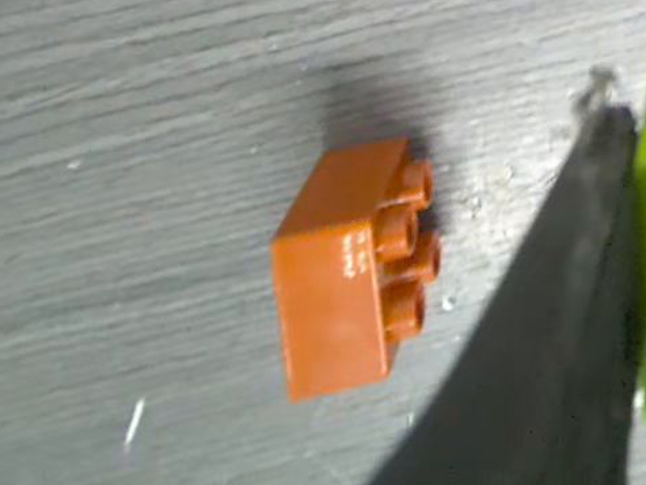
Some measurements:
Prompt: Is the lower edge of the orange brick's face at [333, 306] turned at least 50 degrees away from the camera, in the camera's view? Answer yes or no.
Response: no

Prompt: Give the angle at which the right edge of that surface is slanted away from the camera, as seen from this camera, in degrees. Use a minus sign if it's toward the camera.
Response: -15

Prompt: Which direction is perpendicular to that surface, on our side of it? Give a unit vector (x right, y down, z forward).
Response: [-0.23, 0.50, -0.84]

